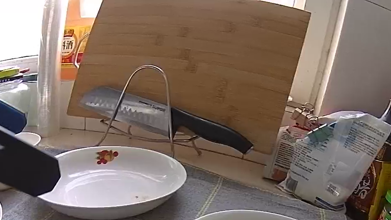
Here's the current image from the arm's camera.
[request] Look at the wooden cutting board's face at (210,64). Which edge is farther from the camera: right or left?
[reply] left
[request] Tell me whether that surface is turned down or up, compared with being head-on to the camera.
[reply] up
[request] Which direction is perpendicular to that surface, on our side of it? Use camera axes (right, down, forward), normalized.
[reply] (-0.24, -0.20, -0.95)
